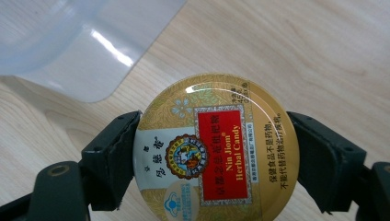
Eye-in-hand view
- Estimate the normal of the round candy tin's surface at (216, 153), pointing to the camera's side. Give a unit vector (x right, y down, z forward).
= [-0.03, -0.12, -0.99]
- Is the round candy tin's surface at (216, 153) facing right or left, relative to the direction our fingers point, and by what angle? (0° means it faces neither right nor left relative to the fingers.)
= left by 3°
